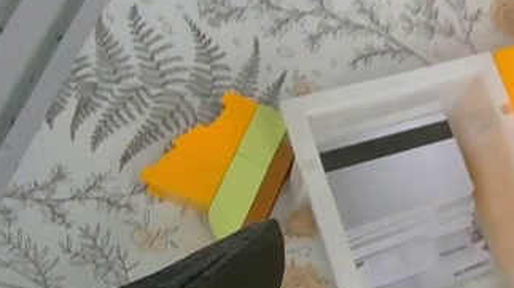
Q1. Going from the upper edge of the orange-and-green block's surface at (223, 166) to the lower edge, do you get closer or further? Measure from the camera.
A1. Closer.

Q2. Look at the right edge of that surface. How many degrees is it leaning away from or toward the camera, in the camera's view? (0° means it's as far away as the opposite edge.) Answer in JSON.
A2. {"direction": "toward", "degrees": 4}

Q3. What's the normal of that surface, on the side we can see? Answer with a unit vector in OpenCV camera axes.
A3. x=-0.02, y=-0.32, z=-0.95

